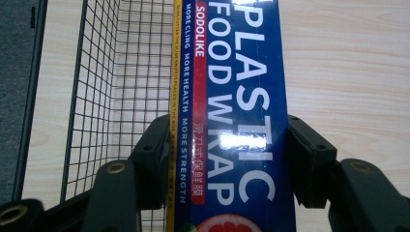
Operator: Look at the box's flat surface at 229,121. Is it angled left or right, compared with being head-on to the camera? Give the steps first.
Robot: Normal (right, down, forward): (0.10, -0.25, -0.96)
Result: Right.
